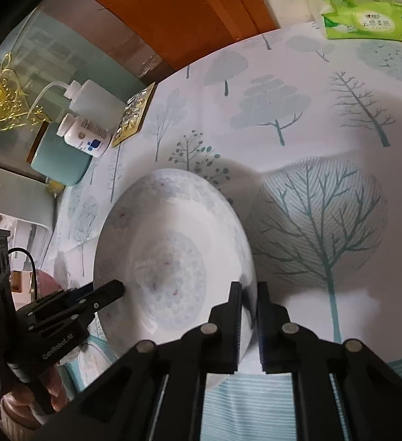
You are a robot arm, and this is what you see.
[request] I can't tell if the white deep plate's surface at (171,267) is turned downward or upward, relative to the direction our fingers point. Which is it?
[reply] up
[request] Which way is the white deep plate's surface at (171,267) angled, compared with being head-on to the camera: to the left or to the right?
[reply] left
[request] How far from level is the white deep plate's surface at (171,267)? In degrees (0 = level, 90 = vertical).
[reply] 2°
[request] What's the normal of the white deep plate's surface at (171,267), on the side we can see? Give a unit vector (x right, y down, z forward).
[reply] x=-0.57, y=-0.19, z=-0.80
